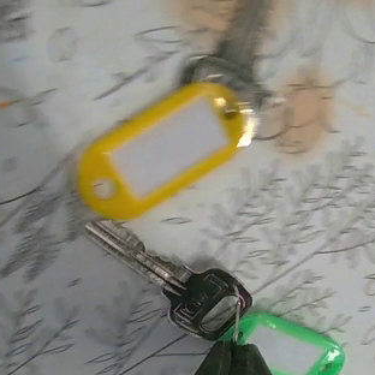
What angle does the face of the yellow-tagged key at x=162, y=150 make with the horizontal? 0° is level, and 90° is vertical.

4°

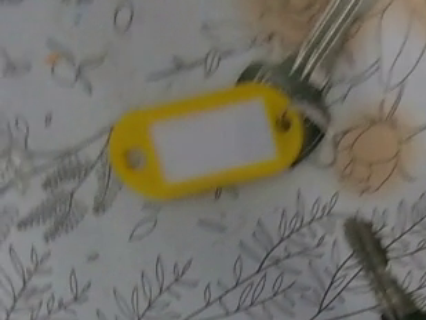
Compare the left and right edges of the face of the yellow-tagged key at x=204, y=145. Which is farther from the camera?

left

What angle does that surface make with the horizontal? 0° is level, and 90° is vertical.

3°

